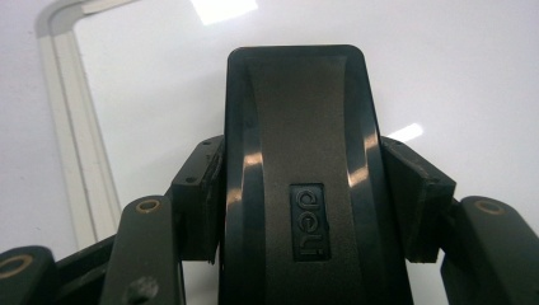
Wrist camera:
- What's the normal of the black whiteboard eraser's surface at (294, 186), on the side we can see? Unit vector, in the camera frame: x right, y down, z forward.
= (0.00, -0.41, -0.91)
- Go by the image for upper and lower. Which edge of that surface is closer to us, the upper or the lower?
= the lower edge
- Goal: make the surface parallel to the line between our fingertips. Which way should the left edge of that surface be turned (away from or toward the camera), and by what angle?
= 0 degrees
